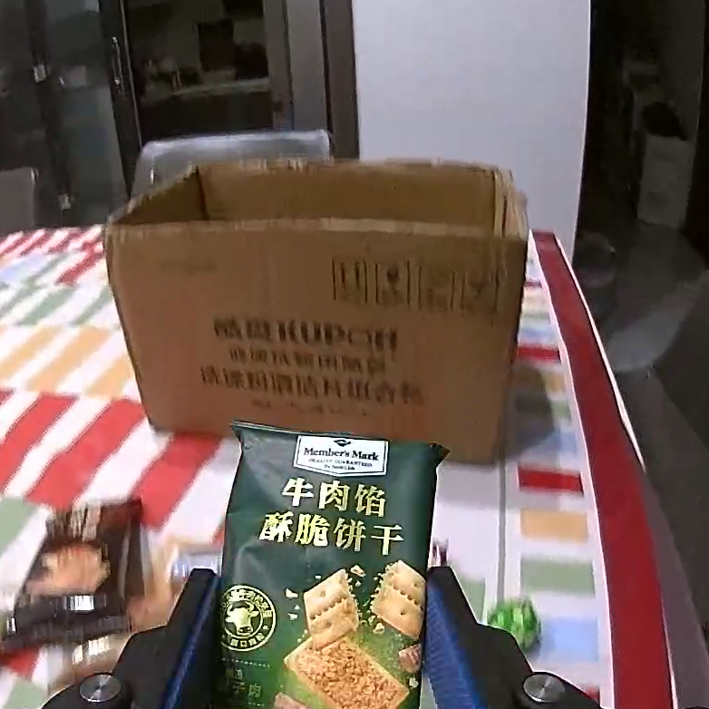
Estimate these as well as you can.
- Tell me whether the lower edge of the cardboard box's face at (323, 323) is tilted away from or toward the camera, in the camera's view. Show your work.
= Normal (right, down, forward): (-0.19, 0.54, -0.82)
Result: Away.
